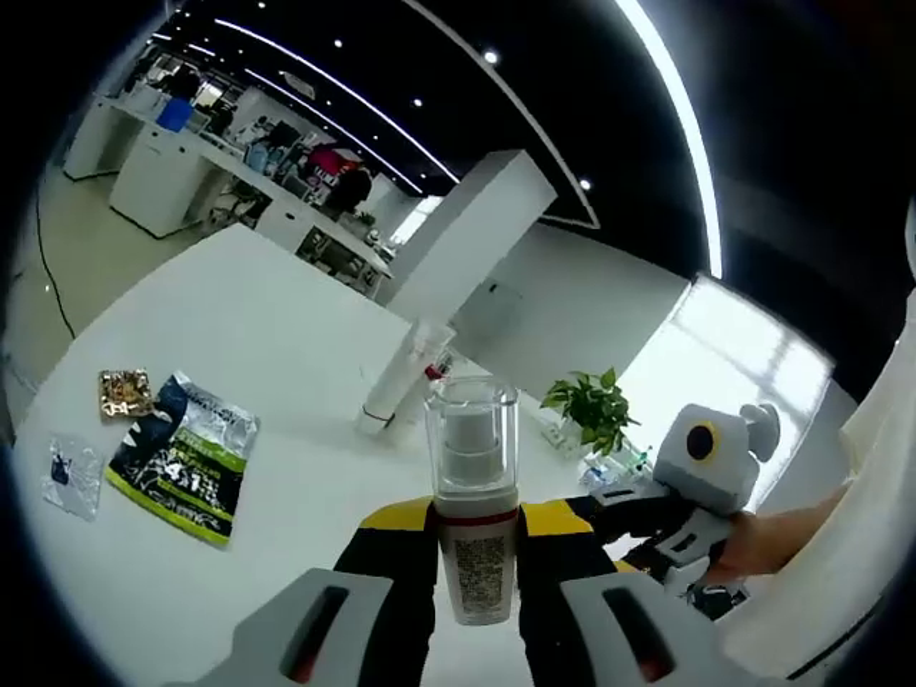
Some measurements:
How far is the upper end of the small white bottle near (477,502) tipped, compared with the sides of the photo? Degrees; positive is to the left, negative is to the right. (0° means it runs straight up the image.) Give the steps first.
Ends: upper (472,377); lower (482,624)
Result: 2
